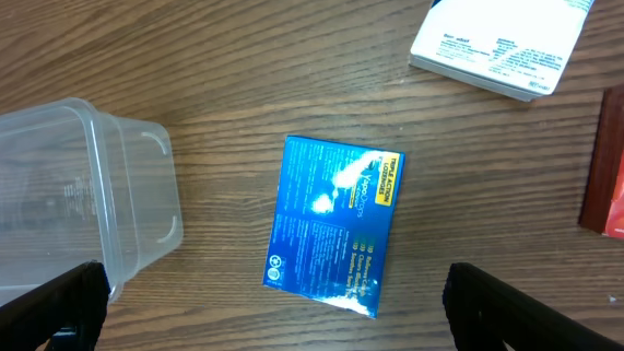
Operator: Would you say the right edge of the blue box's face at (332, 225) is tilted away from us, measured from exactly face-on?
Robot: nope
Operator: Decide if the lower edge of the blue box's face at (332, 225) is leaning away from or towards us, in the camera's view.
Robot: away
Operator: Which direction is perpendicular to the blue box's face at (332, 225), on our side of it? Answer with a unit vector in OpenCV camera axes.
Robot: (-0.24, 0.07, -0.97)
